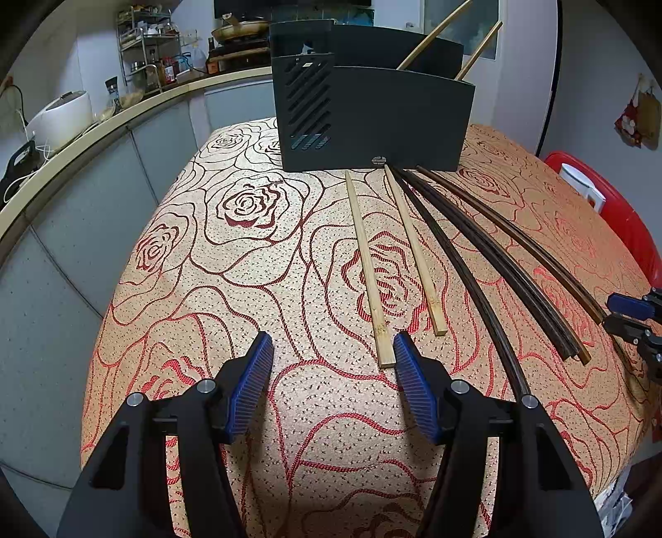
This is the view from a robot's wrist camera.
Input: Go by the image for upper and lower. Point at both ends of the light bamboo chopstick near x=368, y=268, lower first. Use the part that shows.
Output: x=386, y=368 and x=345, y=170
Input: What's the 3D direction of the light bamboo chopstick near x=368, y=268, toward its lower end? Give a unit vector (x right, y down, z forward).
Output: [0.05, 0.73, -0.68]
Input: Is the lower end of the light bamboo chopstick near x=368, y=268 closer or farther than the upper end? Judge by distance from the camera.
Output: Closer.
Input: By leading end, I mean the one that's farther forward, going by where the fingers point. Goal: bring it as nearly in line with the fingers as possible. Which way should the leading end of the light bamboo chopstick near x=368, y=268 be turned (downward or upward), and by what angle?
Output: Turn it downward by 33 degrees.
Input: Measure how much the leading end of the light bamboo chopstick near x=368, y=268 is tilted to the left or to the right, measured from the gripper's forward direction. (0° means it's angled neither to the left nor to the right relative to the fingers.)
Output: To the left by 3 degrees.
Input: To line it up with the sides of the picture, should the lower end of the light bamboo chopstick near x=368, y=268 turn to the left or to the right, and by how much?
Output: Turn it to the left by 12 degrees.
